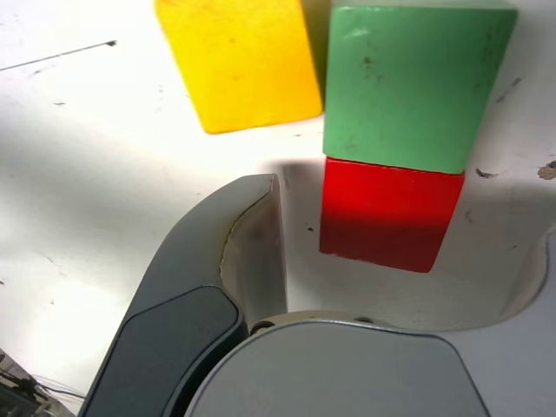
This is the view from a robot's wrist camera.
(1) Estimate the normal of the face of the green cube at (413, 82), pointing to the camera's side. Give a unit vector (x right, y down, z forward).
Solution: [-0.31, 0.56, -0.77]
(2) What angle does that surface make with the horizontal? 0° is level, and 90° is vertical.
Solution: 2 degrees
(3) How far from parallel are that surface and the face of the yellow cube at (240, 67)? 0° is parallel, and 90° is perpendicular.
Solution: 7 degrees
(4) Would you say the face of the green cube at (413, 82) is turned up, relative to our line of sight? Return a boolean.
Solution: false
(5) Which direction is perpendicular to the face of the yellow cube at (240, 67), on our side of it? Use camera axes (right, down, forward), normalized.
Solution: [-0.22, 0.63, -0.74]
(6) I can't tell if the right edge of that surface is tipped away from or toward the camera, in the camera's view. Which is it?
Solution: toward
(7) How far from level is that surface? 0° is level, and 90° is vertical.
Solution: 5 degrees
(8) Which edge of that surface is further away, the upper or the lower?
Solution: lower
